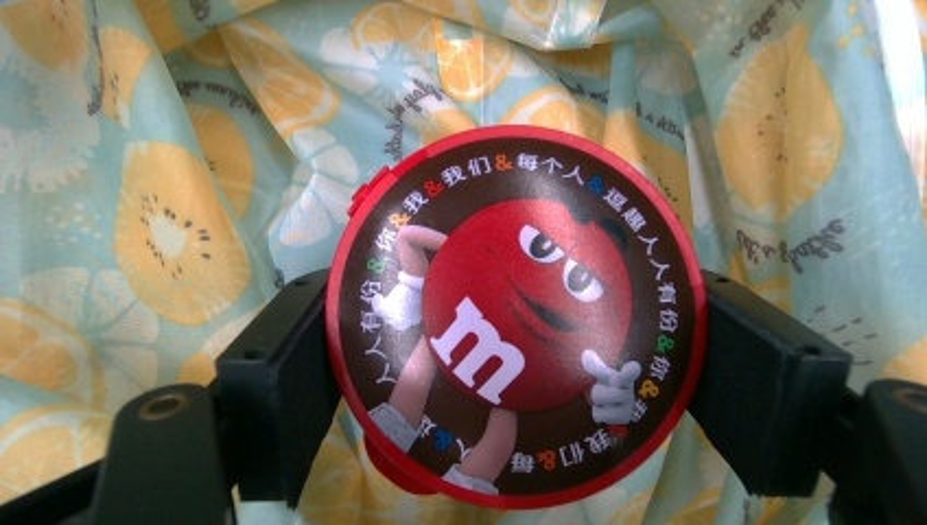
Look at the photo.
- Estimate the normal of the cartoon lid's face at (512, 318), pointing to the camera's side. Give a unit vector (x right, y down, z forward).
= x=-0.01, y=-0.03, z=-1.00
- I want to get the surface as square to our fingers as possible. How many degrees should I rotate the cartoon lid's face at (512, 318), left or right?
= turn it 1 degree right
